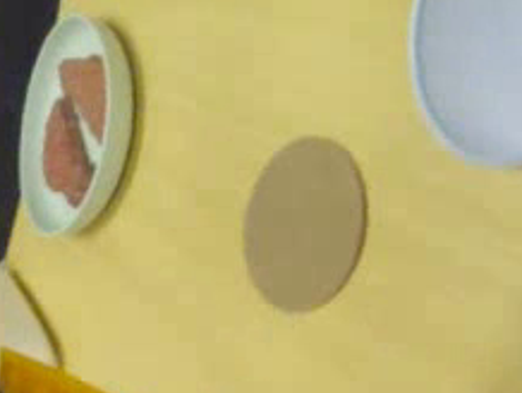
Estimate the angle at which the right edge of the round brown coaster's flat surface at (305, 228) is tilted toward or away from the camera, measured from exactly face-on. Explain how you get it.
Normal (right, down, forward): x=-0.82, y=-0.08, z=-0.56
Result: toward by 52 degrees
